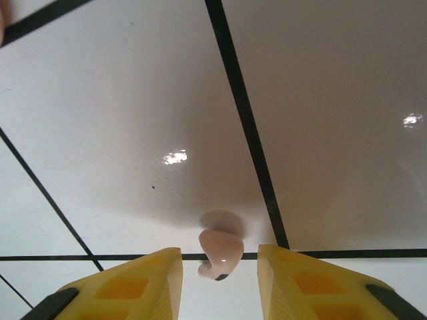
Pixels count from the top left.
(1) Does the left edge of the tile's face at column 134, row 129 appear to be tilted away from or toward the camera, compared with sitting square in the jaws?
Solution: Away from the camera.
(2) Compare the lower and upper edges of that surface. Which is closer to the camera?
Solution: The upper edge.
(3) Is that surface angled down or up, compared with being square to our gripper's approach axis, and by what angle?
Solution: Down by 5 deg.
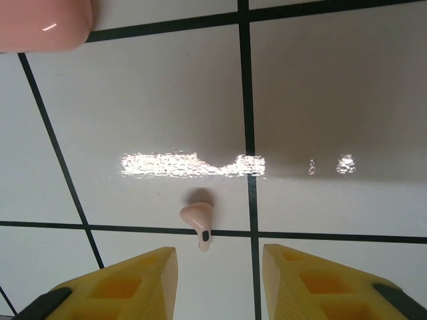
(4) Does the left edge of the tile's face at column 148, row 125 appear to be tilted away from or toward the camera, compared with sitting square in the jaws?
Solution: Away from the camera.
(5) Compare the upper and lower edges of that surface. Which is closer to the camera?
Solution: The upper edge.
